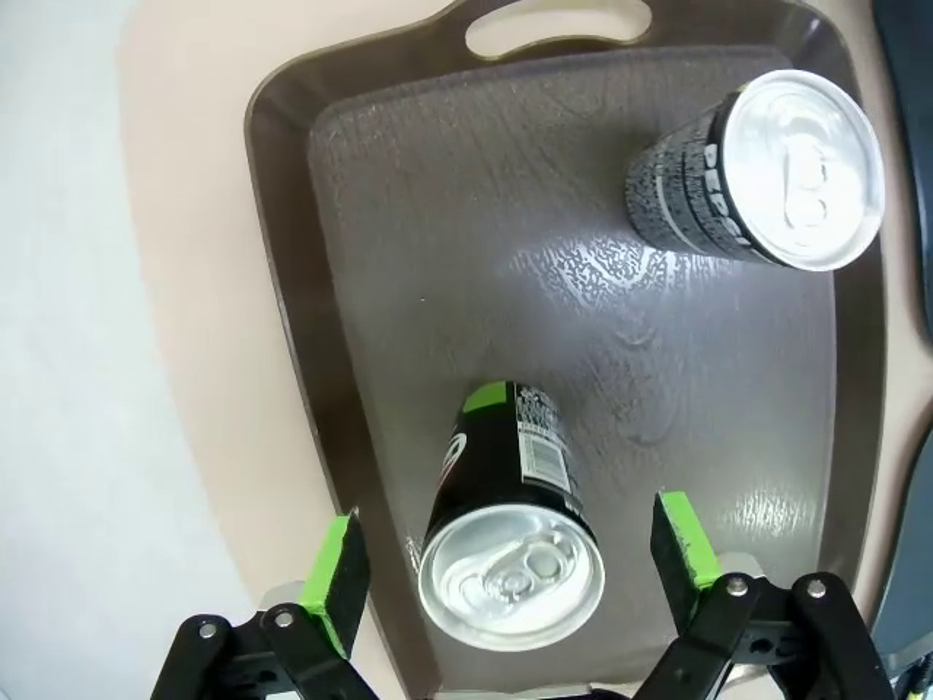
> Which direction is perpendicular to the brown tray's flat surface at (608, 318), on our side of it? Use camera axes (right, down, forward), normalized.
x=-0.05, y=0.24, z=-0.97
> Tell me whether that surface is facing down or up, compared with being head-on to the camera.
Down.
